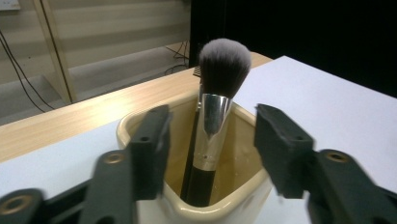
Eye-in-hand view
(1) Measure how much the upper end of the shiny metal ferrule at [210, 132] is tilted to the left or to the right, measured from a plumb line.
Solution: 0°
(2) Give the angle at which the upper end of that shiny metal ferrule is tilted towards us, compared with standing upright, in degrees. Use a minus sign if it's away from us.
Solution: -30
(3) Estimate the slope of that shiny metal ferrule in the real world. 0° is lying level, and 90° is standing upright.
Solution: 60°
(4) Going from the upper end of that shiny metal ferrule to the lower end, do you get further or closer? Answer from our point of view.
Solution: Further
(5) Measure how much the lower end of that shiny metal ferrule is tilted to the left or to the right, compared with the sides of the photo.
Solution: 11° to the left
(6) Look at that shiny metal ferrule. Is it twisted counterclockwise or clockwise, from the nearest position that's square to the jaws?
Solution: Clockwise
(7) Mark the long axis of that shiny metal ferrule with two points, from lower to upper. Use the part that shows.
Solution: [203, 170] and [217, 95]
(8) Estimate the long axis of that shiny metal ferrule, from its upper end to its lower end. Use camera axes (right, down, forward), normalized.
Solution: [-0.18, 0.97, 0.13]
